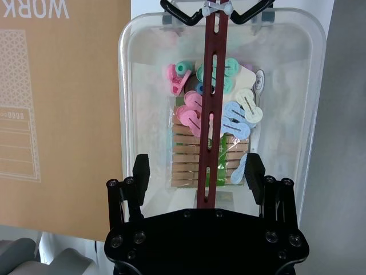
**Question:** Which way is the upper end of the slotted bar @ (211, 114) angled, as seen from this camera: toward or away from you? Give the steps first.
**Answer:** Ends: upper (218, 11); lower (204, 208)
Axis, lower to upper (right, down, forward): x=0.03, y=-0.96, z=-0.28
Result: Toward.

